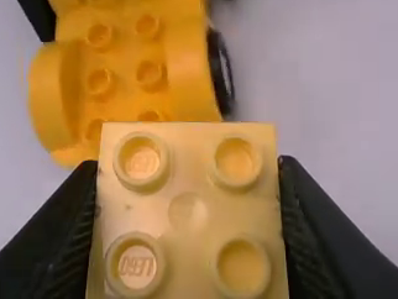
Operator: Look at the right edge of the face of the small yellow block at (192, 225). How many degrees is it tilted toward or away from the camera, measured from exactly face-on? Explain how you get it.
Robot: Normal (right, down, forward): x=0.04, y=-0.25, z=-0.97
Result: Away from the camera by 1 degree.
